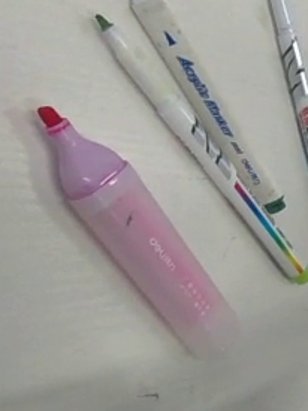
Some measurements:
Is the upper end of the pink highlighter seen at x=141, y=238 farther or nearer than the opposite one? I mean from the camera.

Nearer

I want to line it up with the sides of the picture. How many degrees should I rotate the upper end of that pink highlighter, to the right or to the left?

Turn it 37° to the right

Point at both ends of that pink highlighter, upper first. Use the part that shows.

x=41, y=107 and x=224, y=348

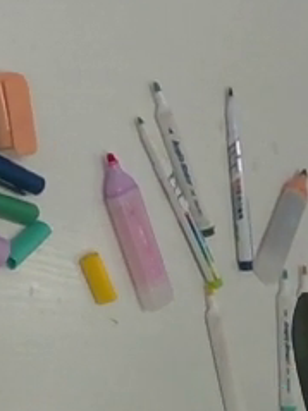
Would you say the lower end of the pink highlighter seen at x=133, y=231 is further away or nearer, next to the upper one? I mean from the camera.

Further away

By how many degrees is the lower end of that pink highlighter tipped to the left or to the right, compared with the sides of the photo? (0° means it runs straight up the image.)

19° to the right

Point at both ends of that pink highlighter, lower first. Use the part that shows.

x=160, y=308 and x=107, y=154

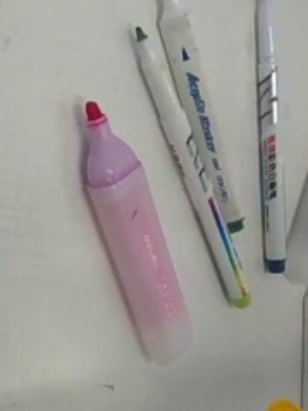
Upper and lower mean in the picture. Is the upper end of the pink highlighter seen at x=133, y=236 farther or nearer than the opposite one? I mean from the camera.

Nearer

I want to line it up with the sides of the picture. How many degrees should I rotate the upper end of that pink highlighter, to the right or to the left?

Turn it 18° to the right

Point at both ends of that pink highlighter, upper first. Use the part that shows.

x=89, y=101 and x=173, y=360

